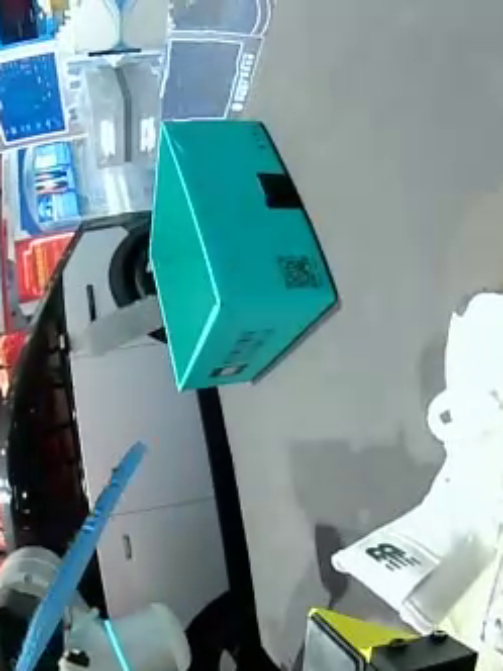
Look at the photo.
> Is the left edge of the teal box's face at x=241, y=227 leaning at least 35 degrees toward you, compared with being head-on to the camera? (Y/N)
N
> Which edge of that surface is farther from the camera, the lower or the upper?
upper
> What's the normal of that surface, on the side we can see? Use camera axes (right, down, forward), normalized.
x=0.29, y=-0.36, z=-0.89
